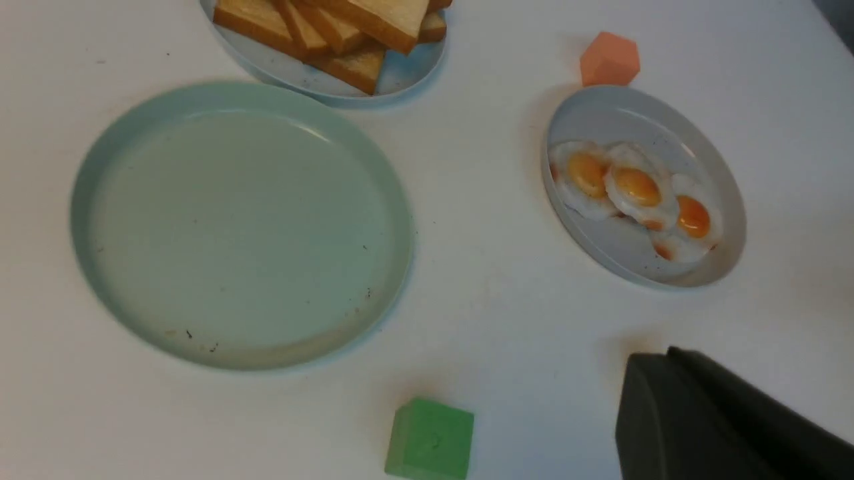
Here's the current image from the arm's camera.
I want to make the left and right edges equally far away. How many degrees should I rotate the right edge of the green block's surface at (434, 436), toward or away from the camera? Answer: turn it toward the camera by 23°
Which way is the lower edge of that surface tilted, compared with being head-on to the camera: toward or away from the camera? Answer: toward the camera
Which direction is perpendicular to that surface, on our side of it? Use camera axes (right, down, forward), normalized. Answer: [0.37, -0.46, -0.81]
